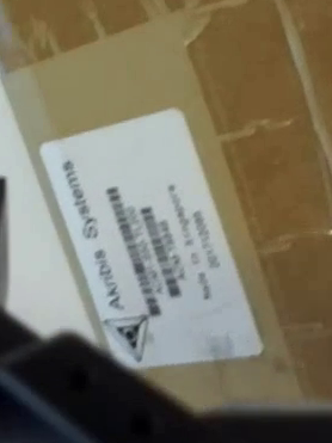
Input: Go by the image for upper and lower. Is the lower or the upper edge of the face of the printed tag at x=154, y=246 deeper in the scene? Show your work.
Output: Normal (right, down, forward): (-0.39, 0.37, -0.84)
Result: the lower edge
